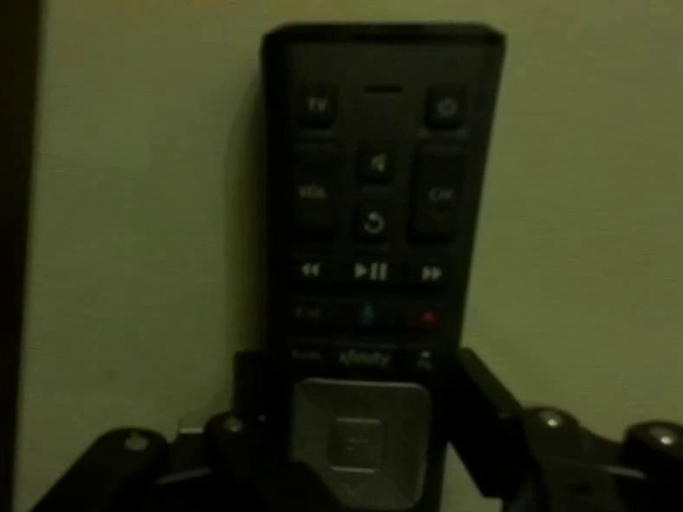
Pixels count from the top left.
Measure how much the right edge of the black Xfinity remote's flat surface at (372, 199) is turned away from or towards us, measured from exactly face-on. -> 8° away
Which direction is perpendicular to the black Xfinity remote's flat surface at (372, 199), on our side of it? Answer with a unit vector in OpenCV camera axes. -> x=0.09, y=0.20, z=-0.98
